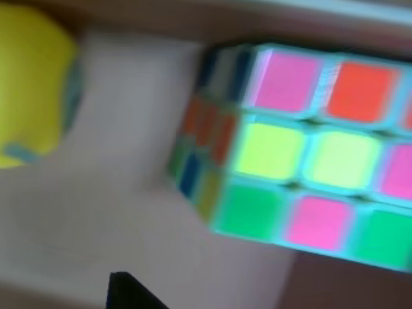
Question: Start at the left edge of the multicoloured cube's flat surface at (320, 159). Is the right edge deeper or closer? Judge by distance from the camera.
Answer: deeper

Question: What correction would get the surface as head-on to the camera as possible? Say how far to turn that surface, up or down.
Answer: turn it up by 13 degrees

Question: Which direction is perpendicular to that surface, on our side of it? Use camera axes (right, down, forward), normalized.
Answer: [0.29, 0.19, -0.94]

